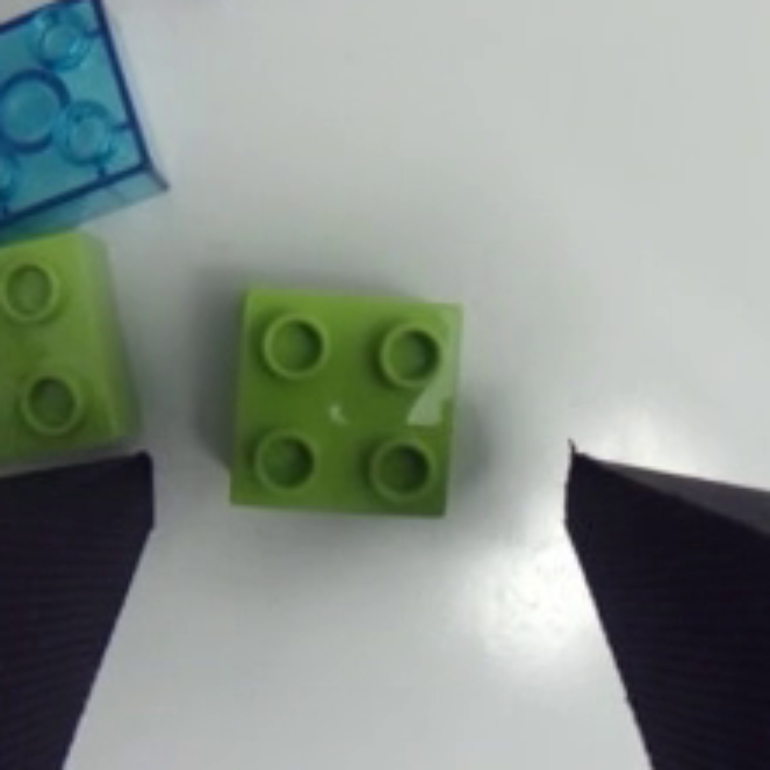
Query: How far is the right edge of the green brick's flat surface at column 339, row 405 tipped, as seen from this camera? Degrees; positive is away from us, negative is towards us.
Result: 1
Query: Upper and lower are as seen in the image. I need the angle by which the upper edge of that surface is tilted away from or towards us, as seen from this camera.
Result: 6 deg towards.
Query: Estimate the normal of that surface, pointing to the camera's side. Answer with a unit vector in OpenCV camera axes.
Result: [0.07, 0.07, -0.99]
